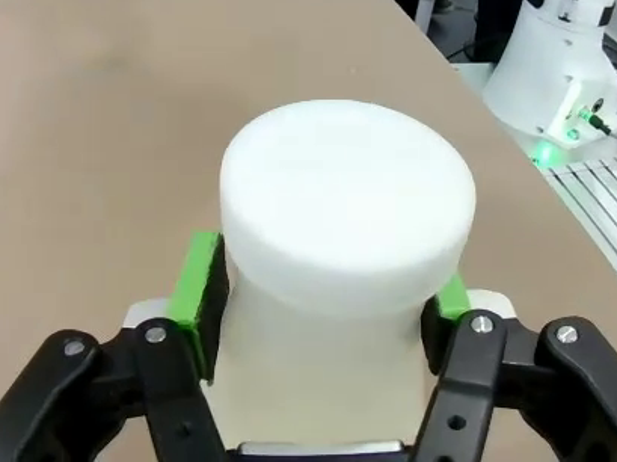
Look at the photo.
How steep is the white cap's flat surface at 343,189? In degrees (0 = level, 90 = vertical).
1°.

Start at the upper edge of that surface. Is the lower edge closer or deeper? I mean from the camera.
Closer.

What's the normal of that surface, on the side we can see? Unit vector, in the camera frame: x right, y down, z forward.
(0.06, -0.69, -0.72)

